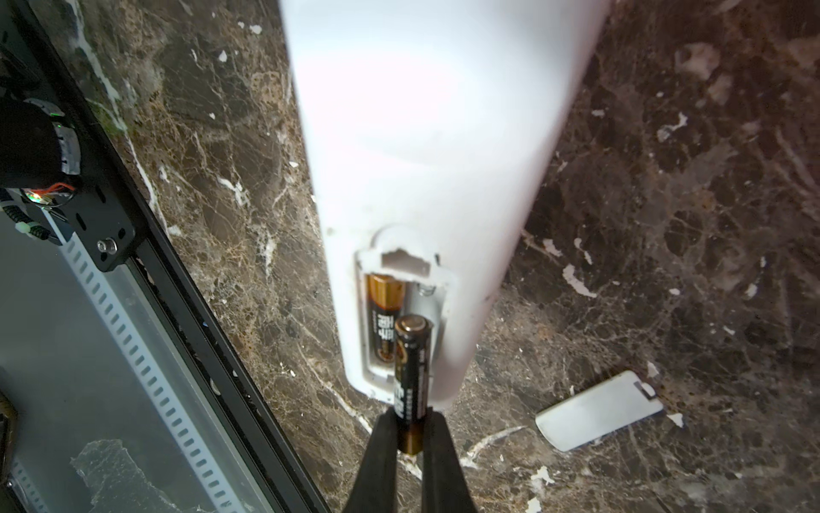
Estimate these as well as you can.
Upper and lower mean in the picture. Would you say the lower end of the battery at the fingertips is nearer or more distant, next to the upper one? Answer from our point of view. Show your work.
Ends: lower x=409, y=454; upper x=414, y=314
Axis, upper to lower (right, down, forward): (-0.03, 0.97, 0.26)
Result: More distant.

